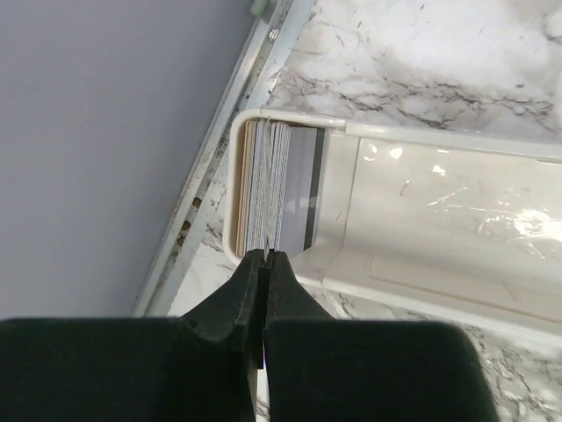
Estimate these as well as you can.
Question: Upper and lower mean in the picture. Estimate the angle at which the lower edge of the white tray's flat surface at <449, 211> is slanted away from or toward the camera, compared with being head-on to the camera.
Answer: Away by 10°.

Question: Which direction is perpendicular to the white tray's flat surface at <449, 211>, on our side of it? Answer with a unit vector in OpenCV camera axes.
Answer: [-0.36, 0.16, -0.92]

